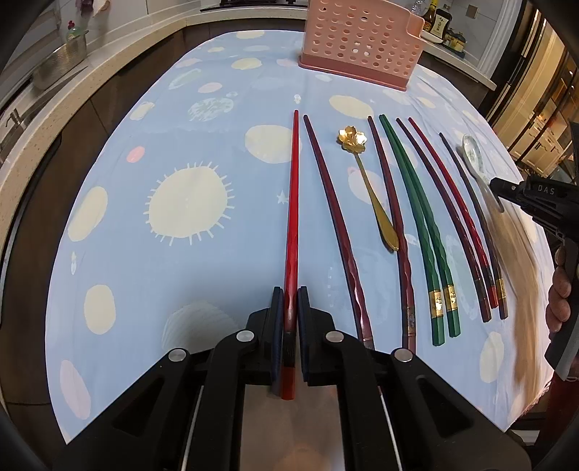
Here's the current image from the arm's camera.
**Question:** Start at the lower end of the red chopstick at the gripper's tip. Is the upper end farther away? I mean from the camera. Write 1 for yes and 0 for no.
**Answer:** 1

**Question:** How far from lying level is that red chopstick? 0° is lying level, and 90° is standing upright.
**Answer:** 2 degrees

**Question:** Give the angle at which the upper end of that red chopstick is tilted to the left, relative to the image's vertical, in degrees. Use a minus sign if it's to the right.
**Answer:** -2

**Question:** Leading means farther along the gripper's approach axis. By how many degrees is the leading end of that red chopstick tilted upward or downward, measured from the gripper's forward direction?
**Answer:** Up by 47 degrees

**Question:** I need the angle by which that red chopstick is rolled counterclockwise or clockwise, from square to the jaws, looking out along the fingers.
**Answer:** CW by 3 degrees

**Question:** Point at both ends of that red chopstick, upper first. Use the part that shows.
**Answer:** (296, 110) and (287, 399)

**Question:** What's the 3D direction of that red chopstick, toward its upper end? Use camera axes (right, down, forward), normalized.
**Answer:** [0.03, -0.89, 0.46]

